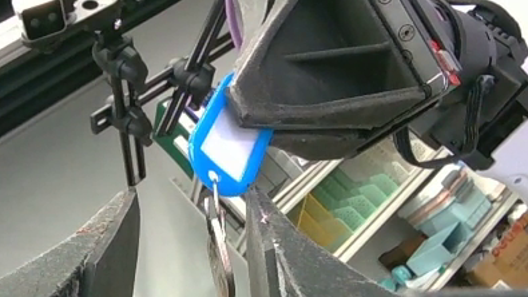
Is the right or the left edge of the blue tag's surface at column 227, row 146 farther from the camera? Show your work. Normal (right, down, forward): (0.62, -0.43, -0.66)
Result: Right.
